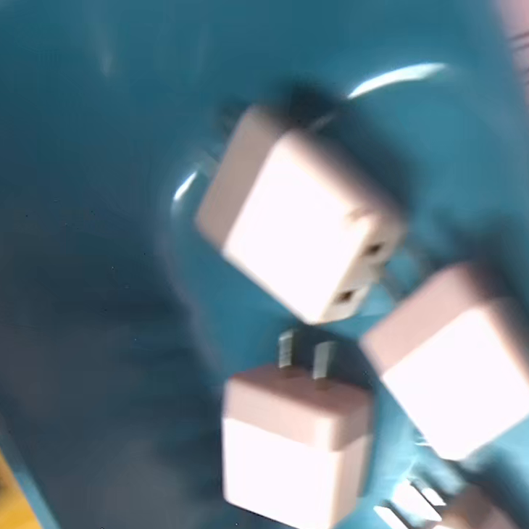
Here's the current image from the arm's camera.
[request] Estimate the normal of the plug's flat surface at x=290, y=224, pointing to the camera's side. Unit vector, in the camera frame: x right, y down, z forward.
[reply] (-0.60, 0.07, -0.79)
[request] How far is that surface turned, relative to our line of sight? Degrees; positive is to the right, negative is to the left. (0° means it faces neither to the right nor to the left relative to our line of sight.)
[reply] -35
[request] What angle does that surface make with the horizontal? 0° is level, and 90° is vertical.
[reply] 3 deg
